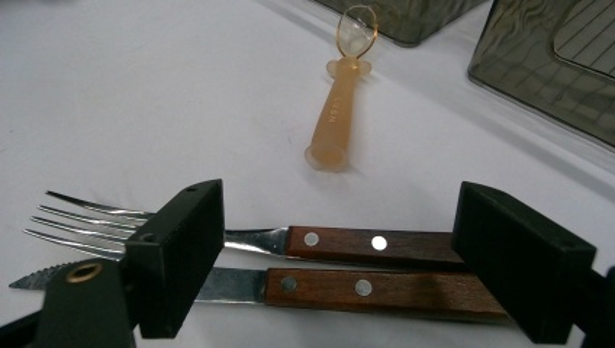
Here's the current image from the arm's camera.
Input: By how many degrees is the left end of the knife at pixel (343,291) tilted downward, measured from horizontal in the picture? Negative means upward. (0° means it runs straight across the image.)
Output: -3
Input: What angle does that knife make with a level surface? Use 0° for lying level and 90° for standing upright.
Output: 2 degrees
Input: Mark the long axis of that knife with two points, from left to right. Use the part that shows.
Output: (198,283) and (505,298)
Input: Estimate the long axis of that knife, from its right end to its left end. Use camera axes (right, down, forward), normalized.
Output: [-0.99, -0.01, 0.12]
